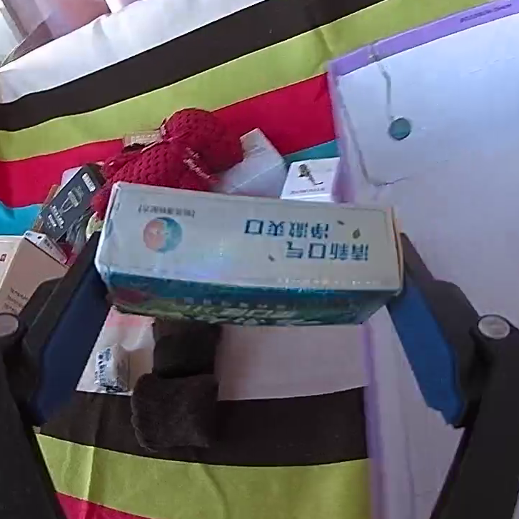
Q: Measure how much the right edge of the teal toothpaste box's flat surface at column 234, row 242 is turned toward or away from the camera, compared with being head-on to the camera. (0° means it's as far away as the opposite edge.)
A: Away by 3 deg
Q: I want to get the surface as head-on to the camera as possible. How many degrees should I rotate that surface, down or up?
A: Turn it down by 21 deg
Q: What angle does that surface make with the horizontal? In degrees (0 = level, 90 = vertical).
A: 34 deg
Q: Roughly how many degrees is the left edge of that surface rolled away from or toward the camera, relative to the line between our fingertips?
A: Toward by 4 deg
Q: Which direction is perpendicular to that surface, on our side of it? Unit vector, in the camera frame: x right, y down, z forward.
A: (0.09, -0.31, -0.94)
